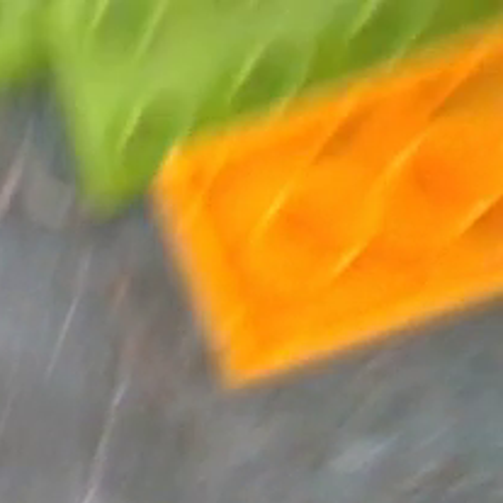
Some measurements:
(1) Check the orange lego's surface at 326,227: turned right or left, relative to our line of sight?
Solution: Right
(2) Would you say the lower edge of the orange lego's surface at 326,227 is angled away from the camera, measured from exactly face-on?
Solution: No
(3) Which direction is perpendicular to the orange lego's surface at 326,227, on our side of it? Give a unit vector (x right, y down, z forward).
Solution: x=0.30, y=-0.28, z=-0.91
